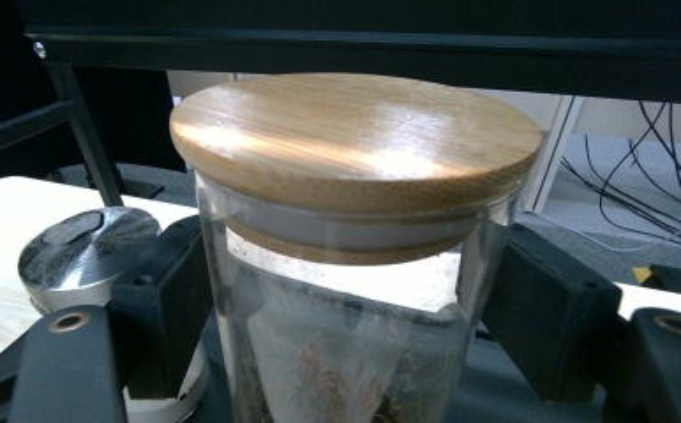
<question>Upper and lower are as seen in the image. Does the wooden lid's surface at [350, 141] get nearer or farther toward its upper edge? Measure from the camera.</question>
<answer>farther</answer>
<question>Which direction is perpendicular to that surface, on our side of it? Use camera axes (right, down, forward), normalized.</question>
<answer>x=0.05, y=-0.83, z=-0.55</answer>
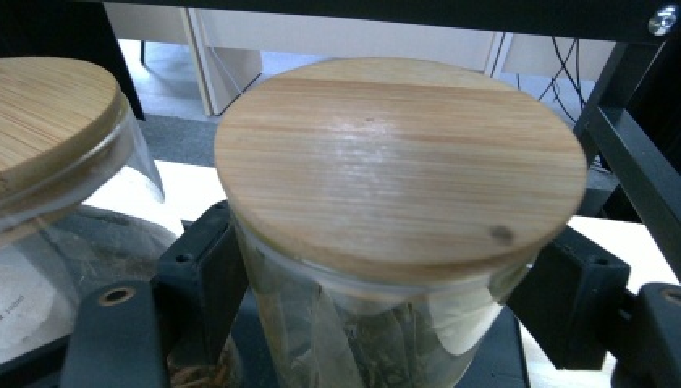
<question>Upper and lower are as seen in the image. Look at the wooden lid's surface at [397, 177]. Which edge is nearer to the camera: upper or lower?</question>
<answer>the lower edge</answer>
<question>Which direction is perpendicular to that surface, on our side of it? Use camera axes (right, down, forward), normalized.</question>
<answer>x=0.01, y=-0.72, z=-0.69</answer>
